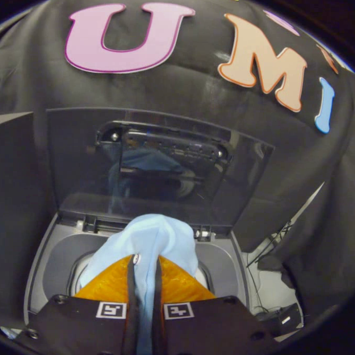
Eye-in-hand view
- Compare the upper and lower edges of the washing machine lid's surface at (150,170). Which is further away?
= Lower
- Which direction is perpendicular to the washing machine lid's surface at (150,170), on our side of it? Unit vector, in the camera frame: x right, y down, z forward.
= [0.16, 0.50, -0.85]
